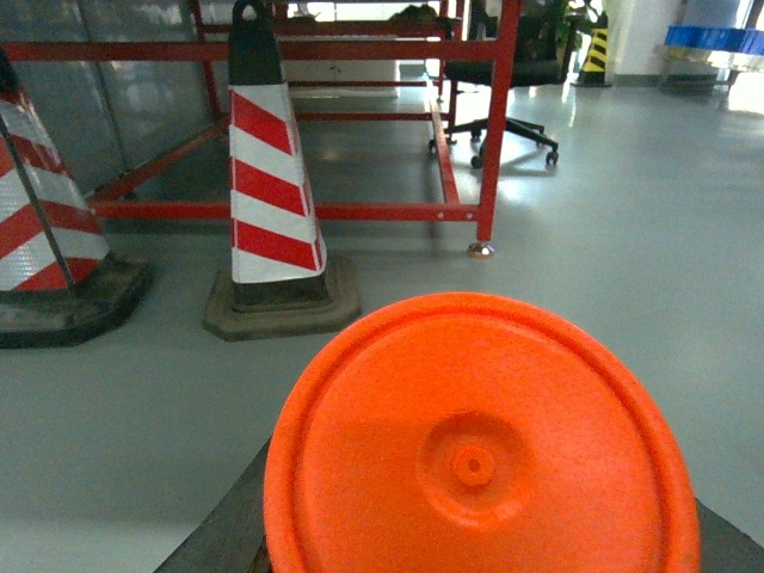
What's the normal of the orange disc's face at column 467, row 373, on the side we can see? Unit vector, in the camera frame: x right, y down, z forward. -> (-0.05, -0.10, -0.99)
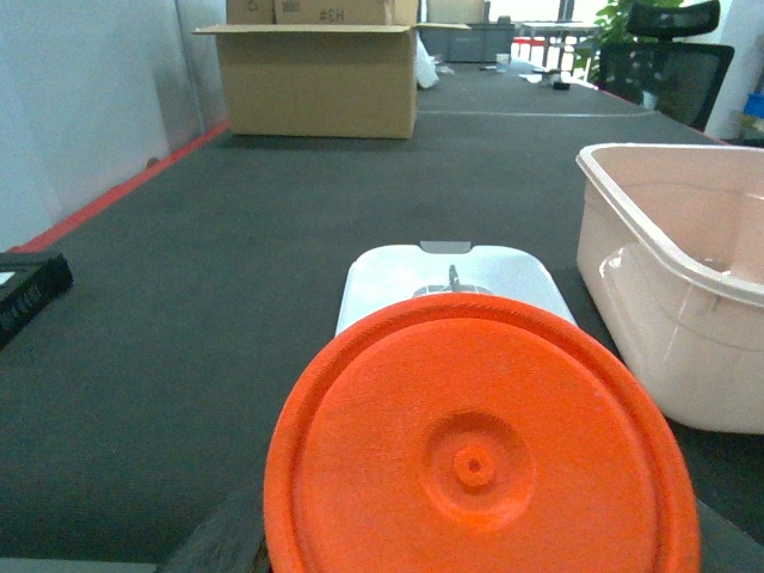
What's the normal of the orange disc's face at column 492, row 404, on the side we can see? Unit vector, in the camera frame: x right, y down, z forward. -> (-0.03, -0.23, -0.97)
